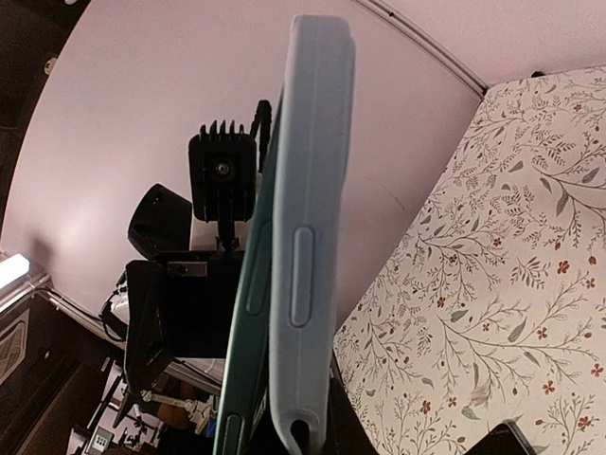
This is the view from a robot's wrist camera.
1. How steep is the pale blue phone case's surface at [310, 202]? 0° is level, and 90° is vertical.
80°.
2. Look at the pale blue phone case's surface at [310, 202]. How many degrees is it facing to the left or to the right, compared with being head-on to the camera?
Right by 2°.
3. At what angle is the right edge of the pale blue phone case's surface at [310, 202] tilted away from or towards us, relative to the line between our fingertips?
Away by 2°.
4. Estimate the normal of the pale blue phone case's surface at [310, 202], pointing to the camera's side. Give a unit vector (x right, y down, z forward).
x=0.02, y=0.04, z=-1.00
